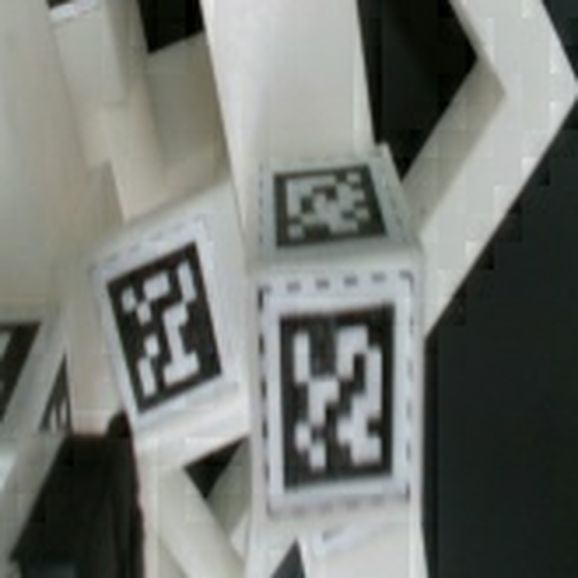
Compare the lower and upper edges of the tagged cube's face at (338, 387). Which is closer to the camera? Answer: the upper edge
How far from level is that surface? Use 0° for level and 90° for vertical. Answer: 5 degrees
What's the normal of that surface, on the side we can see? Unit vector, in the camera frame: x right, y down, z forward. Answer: x=0.05, y=0.49, z=-0.87
